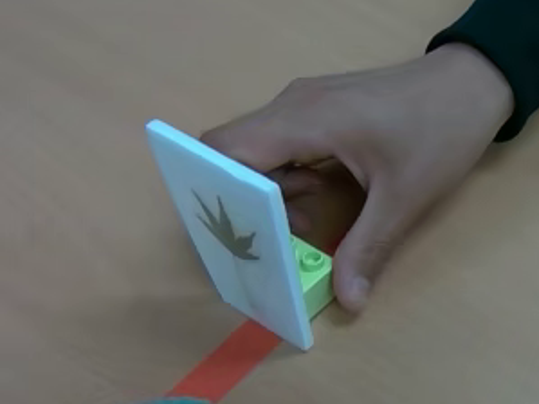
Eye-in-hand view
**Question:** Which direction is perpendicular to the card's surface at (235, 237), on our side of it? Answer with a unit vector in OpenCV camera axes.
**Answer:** x=-0.69, y=0.56, z=-0.46

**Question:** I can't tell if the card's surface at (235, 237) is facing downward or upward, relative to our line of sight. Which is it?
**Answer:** down

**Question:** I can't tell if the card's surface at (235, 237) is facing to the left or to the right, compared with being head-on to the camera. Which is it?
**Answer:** left

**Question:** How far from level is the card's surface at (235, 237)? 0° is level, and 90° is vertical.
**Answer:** 85 degrees

